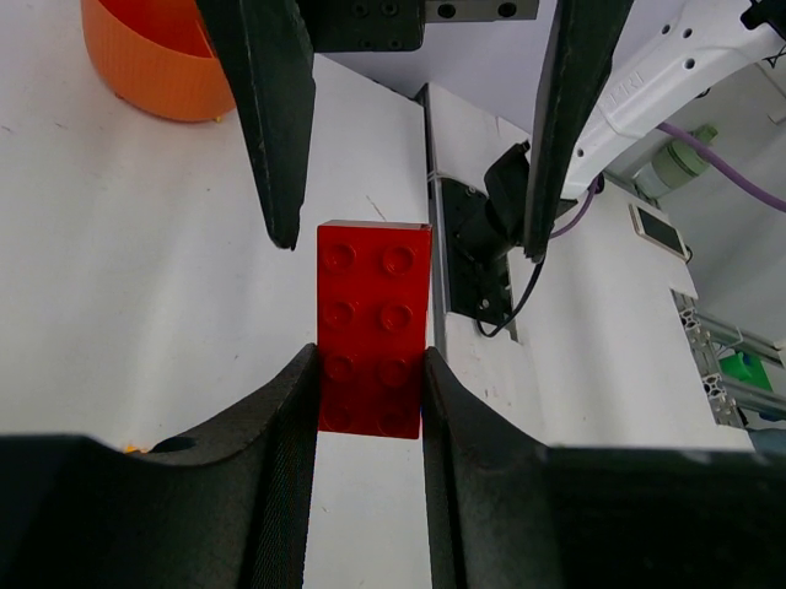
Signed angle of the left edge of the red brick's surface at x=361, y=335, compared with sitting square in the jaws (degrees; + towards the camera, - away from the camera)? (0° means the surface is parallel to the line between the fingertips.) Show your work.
Normal (right, down, forward): [-0.06, 0.19, -0.98]
Line between the fingertips: [1.00, 0.01, 0.00]
Result: -3
